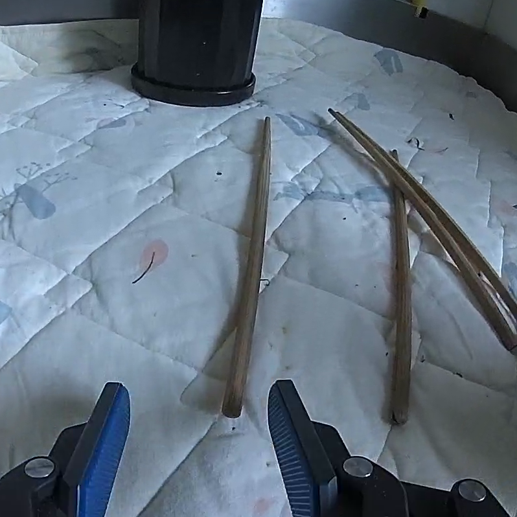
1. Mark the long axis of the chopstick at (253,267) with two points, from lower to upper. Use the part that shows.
(231,417) and (269,117)
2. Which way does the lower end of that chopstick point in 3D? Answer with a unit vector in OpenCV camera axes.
x=-0.08, y=0.70, z=-0.71
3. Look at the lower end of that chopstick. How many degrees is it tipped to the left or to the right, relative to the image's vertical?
To the left by 7°.
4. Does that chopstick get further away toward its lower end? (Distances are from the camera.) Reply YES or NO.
NO
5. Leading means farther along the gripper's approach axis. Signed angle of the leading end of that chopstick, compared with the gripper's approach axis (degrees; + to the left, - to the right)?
-13
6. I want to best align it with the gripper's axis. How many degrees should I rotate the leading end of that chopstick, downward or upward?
Turn it downward by 34°.
